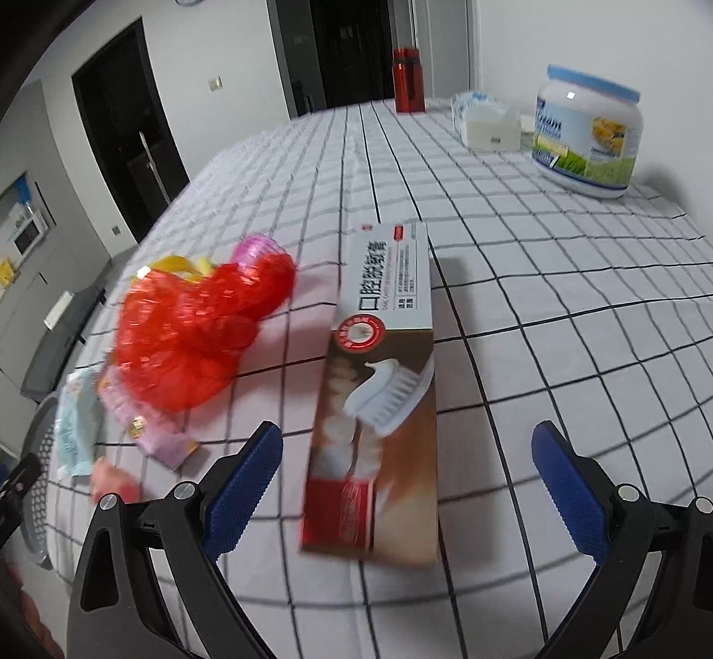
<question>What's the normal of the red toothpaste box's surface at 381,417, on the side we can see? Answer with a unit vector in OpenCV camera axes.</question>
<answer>(-0.17, -0.64, -0.75)</answer>
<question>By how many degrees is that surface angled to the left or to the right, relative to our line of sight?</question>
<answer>to the left by 7°</answer>
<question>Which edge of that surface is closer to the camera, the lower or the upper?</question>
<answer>the lower edge</answer>
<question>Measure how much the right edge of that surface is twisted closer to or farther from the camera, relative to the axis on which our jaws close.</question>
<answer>closer to the camera by 3°</answer>
